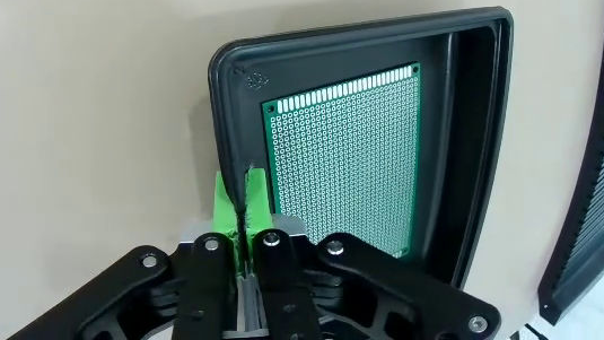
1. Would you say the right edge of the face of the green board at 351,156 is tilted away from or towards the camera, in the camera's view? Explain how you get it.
Normal (right, down, forward): x=0.41, y=0.47, z=-0.78
Result: Away from the camera
